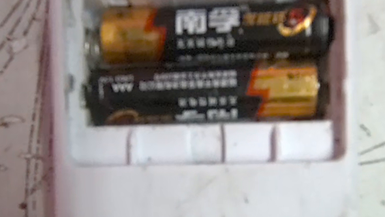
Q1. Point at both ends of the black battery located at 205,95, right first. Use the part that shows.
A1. 322,90 and 87,101

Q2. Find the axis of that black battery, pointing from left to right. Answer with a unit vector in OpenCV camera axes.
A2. x=1.00, y=-0.05, z=-0.02

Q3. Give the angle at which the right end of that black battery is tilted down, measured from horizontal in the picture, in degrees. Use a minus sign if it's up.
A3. -3

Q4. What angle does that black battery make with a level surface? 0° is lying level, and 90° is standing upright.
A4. 3°

